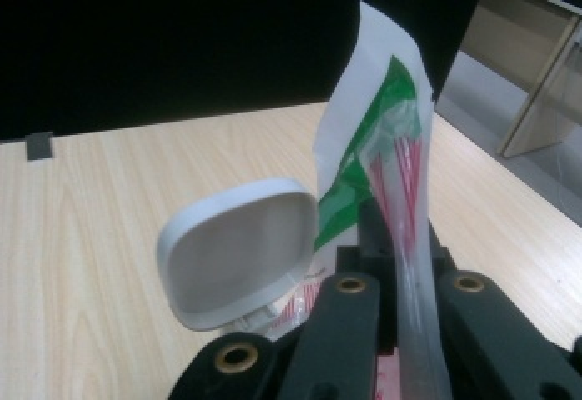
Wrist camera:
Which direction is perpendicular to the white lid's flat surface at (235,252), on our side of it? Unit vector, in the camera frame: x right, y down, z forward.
[0.52, 0.61, -0.59]
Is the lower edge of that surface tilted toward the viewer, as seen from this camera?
no
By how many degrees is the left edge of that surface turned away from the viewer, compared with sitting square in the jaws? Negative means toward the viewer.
-38
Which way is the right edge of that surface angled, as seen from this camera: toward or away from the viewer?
away from the viewer
